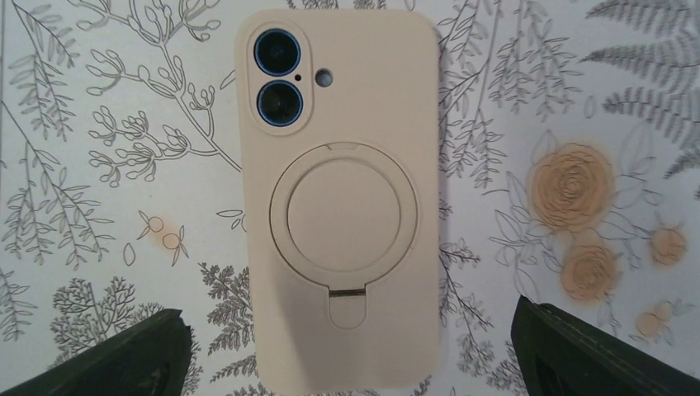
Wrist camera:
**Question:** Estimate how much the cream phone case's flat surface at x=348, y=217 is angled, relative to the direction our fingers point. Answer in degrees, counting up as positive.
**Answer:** 17

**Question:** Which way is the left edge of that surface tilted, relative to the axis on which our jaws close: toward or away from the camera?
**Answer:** Toward the camera.

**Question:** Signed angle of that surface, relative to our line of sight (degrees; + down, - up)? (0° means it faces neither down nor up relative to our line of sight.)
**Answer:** 10

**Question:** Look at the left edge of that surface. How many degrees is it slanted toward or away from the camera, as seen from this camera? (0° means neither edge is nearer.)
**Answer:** Toward the camera by 7 degrees.

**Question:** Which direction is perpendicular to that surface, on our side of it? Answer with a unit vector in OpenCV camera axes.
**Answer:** (0.12, 0.12, -0.99)

